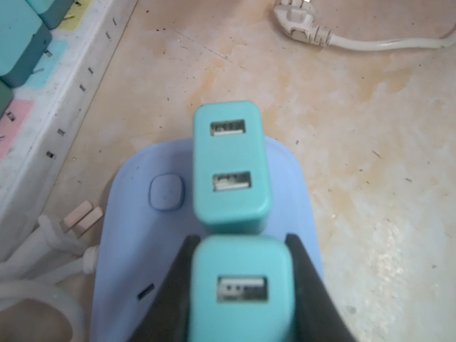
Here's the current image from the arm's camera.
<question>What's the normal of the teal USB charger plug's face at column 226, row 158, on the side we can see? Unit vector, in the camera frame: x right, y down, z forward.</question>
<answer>[-0.02, -0.28, -0.96]</answer>
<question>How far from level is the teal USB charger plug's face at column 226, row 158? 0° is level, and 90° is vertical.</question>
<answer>1°</answer>
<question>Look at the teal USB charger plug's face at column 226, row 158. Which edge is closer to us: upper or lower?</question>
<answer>lower</answer>
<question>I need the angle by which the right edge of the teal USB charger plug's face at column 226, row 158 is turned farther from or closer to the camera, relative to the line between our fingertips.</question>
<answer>1° farther</answer>
